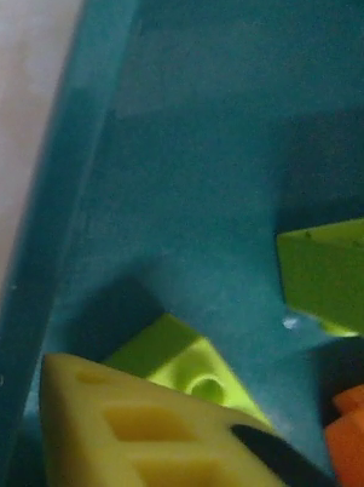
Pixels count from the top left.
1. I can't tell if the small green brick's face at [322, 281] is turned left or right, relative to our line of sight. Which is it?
Left
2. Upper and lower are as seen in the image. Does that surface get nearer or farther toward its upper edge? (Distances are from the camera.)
Nearer
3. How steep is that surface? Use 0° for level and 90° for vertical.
85 degrees
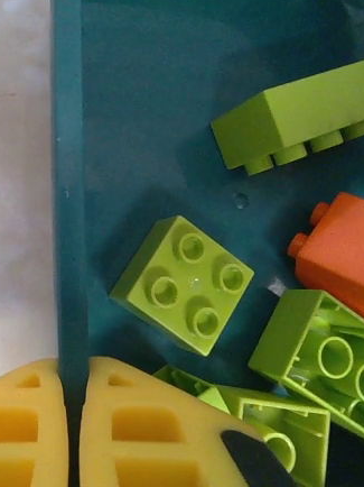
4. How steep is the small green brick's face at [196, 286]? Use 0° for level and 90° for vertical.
1 degree
